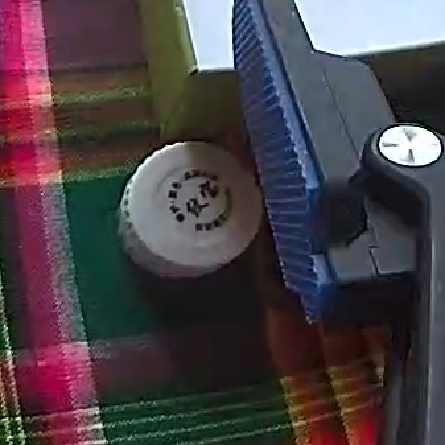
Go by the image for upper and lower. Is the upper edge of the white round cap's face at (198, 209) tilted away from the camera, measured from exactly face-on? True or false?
true

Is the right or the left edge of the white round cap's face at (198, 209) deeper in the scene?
right

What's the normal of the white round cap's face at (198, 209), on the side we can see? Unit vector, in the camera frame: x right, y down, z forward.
[0.23, -0.21, -0.95]

